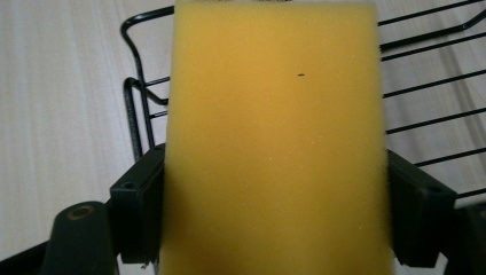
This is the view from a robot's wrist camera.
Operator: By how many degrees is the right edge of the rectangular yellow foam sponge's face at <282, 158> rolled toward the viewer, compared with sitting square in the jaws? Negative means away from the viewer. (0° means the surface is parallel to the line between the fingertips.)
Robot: 0
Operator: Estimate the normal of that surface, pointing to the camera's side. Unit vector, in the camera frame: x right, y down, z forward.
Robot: (0.01, -0.13, -0.99)
